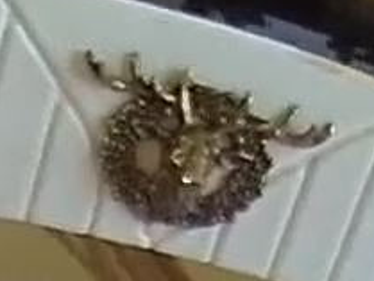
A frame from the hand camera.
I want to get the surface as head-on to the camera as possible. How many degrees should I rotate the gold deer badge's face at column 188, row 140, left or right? Turn it 11° left.
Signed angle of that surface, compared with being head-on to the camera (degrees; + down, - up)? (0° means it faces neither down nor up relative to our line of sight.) 11
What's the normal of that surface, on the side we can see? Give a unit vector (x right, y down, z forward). [0.18, 0.19, -0.97]
